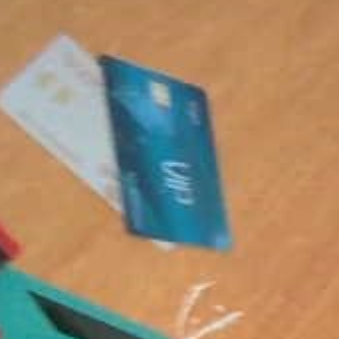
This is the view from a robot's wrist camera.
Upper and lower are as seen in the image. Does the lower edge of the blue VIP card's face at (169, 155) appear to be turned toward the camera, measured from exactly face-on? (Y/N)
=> Y
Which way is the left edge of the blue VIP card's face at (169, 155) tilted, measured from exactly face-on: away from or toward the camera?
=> toward
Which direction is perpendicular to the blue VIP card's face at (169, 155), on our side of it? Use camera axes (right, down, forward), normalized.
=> [0.53, -0.37, -0.76]
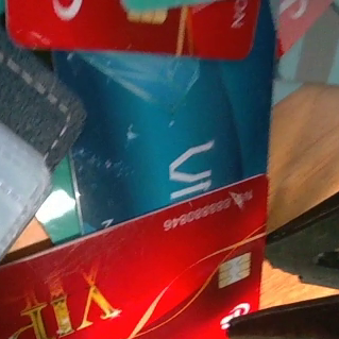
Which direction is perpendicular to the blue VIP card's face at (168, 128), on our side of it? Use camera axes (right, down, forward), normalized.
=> [0.58, 0.24, -0.78]
